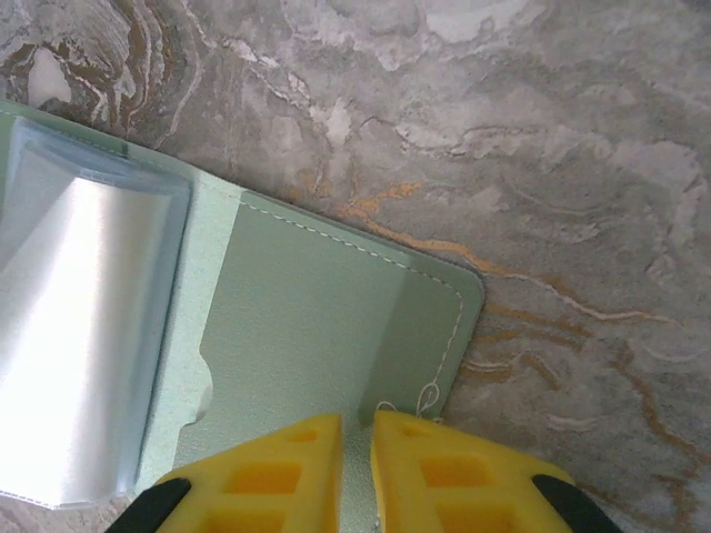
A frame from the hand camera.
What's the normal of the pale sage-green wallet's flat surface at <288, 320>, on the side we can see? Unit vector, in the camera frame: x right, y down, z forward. x=-0.36, y=0.06, z=-0.93
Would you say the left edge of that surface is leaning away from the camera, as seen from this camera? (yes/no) yes
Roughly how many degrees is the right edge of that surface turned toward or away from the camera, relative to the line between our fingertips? 20 deg toward the camera
